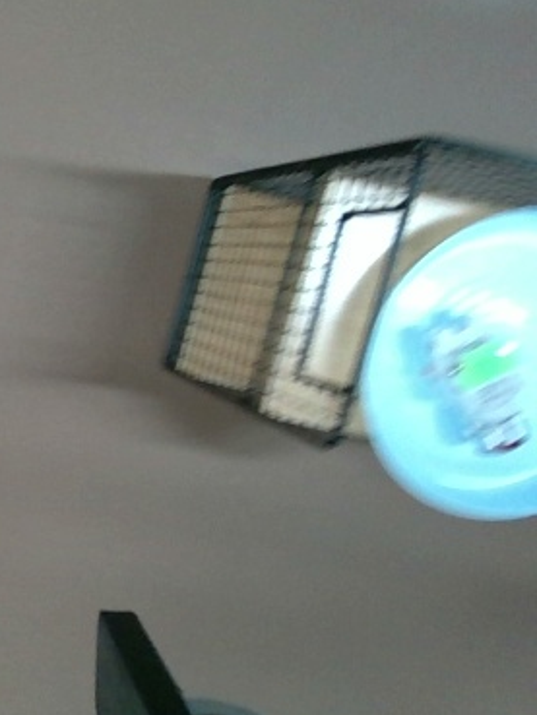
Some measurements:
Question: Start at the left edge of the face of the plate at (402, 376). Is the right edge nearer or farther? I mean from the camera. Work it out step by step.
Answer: Normal (right, down, forward): (0.37, 0.15, -0.91)
Result: Farther

